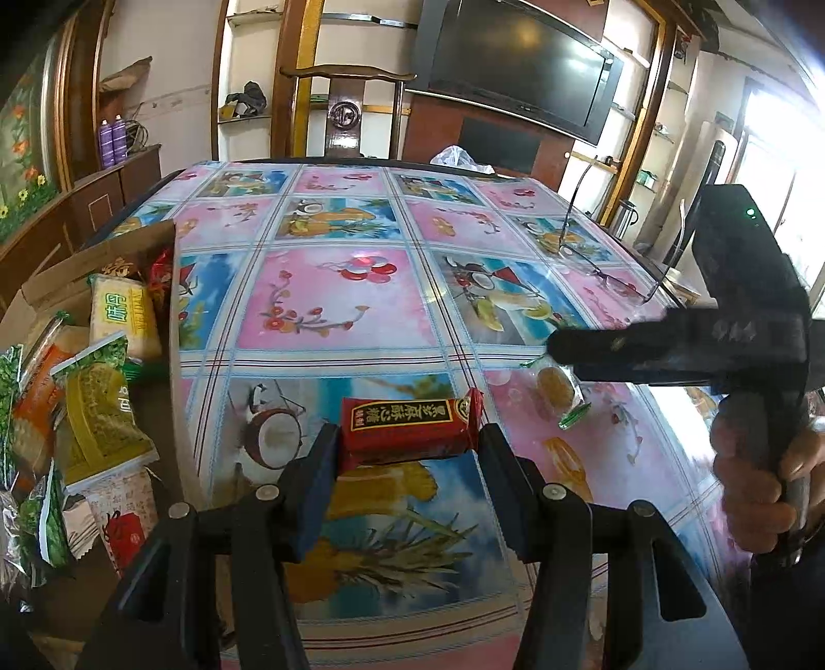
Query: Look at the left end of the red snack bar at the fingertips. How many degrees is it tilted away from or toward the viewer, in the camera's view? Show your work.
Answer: Ends: left column 336, row 436; right column 486, row 425
Axis, right to left (right, down, forward): x=-0.99, y=0.03, z=-0.14
Result: 7 degrees toward the viewer.
